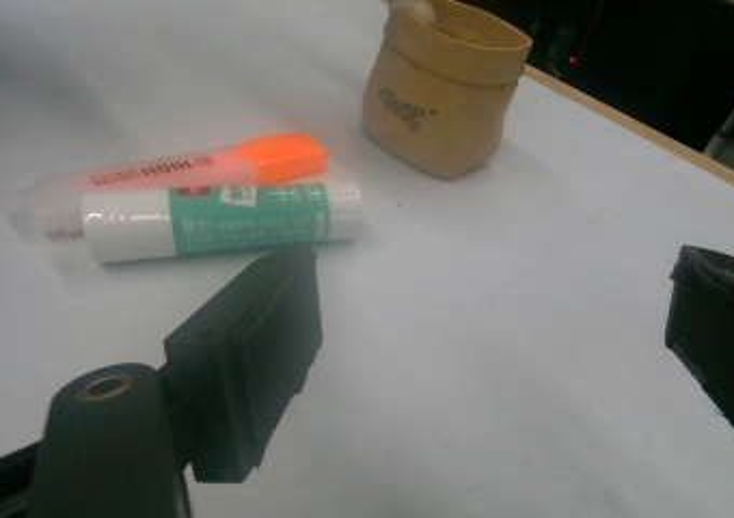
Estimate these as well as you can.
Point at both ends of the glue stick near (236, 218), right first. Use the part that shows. (361, 212) and (83, 227)
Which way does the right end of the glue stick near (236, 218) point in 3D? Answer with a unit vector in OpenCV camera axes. [0.95, -0.10, 0.30]
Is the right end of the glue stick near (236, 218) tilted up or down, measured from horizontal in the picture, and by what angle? 3° up.
